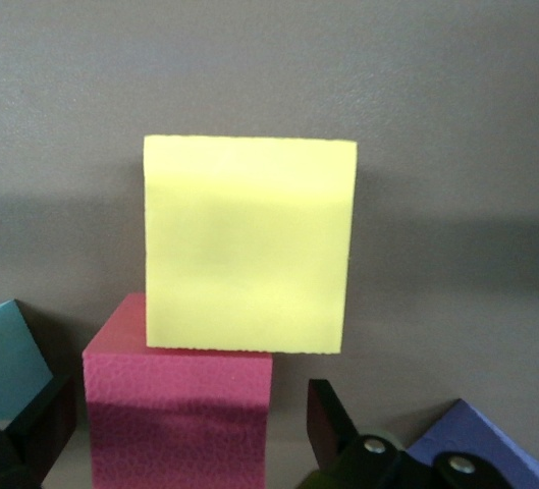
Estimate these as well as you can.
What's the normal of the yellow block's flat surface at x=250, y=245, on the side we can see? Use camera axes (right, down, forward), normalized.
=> (0.11, 0.17, -0.98)
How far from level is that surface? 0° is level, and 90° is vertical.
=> 1°
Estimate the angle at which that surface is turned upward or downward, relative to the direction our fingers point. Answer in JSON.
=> {"direction": "down", "degrees": 5}
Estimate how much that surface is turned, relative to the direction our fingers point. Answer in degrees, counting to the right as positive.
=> -1
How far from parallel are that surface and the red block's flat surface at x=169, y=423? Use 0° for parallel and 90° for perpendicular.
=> 1°
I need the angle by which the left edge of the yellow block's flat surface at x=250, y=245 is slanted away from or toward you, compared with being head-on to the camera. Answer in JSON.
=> {"direction": "toward", "degrees": 4}
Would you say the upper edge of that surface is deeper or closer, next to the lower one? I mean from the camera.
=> closer
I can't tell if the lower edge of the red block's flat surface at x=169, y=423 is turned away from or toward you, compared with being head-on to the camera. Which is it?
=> away
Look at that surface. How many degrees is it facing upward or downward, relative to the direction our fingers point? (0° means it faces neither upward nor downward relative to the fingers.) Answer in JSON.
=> {"direction": "down", "degrees": 7}
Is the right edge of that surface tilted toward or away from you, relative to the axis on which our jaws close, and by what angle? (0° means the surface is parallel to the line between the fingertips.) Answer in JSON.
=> {"direction": "toward", "degrees": 1}
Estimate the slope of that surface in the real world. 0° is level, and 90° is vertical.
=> 0°
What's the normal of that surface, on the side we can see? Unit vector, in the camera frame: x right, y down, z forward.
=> (0.11, 0.19, -0.98)
